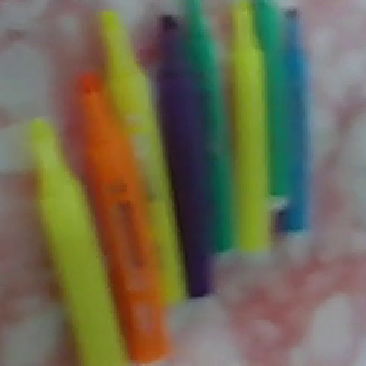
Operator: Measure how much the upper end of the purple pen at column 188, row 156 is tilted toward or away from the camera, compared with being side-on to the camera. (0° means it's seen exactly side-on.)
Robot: toward the camera by 5°
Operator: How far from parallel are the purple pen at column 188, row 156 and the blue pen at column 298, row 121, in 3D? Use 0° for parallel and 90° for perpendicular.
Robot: 14°
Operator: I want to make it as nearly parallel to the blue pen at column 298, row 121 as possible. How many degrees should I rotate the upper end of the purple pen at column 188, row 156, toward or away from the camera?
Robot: turn it away from the camera by 13°
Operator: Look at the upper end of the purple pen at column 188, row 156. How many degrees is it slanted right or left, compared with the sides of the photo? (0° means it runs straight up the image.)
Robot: left by 7°
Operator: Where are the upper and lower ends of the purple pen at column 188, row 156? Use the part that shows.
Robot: column 167, row 15 and column 201, row 296
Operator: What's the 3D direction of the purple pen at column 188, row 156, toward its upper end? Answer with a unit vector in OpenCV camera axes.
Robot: x=-0.15, y=-0.98, z=-0.11
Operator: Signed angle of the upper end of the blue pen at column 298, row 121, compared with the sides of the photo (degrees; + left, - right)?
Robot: 2
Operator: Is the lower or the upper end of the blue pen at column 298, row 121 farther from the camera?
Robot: the upper end
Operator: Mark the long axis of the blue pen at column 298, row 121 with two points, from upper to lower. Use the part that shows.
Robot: column 291, row 9 and column 300, row 232
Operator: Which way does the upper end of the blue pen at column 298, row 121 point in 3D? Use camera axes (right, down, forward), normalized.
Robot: x=-0.03, y=-0.99, z=0.11
